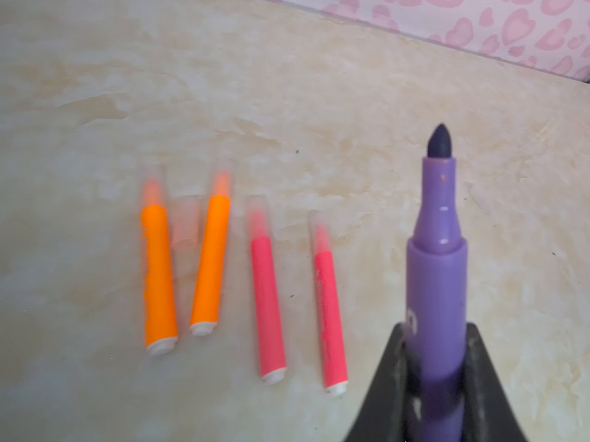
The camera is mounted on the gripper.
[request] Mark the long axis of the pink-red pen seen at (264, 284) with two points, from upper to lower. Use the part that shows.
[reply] (256, 196) and (274, 383)
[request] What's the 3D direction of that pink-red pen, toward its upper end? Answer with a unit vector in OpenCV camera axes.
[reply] (-0.16, -0.86, 0.48)
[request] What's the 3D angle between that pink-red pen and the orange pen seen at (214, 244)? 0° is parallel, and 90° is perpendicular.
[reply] 6 degrees
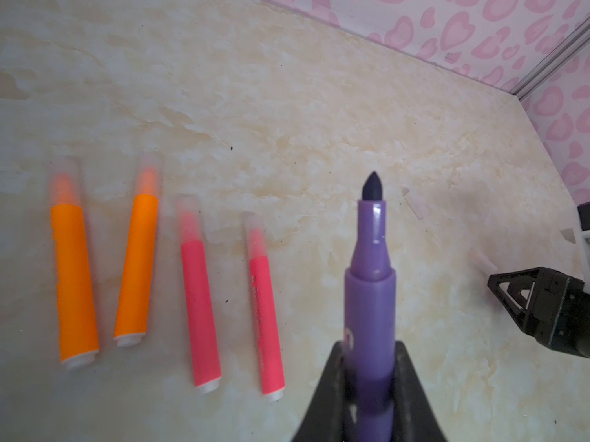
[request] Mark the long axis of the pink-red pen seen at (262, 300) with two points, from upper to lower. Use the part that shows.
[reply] (251, 214) and (276, 400)
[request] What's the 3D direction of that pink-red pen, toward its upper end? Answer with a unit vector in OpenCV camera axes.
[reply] (-0.19, -0.90, 0.38)
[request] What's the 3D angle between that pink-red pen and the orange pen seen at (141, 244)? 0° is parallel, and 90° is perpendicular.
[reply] 5 degrees
